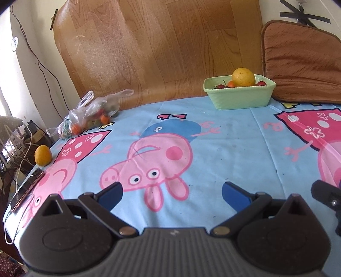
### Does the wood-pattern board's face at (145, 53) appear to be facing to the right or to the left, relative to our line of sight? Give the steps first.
Normal (right, down, forward): (-0.22, 0.63, -0.75)
Result: to the left

